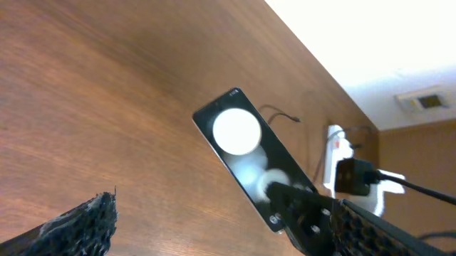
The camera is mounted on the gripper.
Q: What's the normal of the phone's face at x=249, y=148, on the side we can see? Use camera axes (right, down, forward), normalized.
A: (0.10, -0.23, -0.97)
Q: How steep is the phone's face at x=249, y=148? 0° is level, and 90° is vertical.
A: 33°
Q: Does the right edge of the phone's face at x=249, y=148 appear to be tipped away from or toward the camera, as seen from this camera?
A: away from the camera
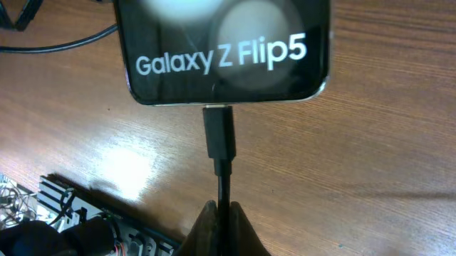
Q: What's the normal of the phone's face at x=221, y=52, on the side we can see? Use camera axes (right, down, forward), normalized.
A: (-0.21, 0.29, -0.93)
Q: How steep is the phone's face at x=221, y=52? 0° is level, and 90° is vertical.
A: 17°
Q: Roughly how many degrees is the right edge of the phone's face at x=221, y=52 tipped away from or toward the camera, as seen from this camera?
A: toward the camera by 14°
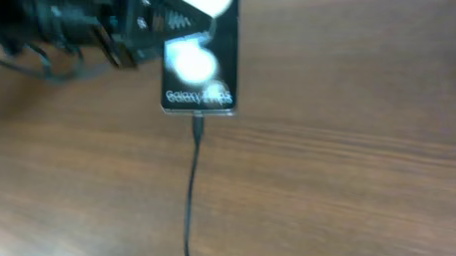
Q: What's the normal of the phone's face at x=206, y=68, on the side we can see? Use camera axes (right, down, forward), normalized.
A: (0.12, -0.21, -0.97)
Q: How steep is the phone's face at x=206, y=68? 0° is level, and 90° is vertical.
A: 32°
